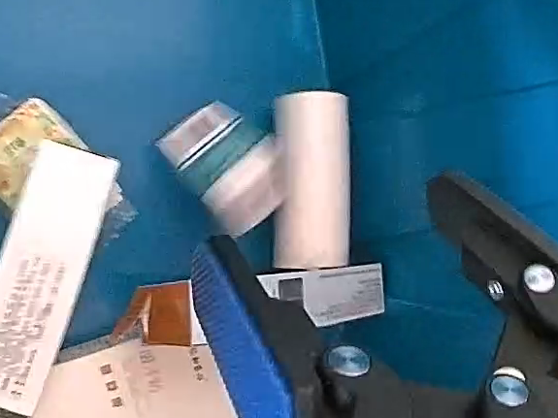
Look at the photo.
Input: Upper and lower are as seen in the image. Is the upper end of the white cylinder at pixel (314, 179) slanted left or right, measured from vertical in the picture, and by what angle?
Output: 2 degrees left.
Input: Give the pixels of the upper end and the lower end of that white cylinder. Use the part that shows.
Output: (309, 91) and (314, 267)
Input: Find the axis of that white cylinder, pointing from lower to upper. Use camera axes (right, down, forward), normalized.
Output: x=-0.03, y=-1.00, z=-0.02
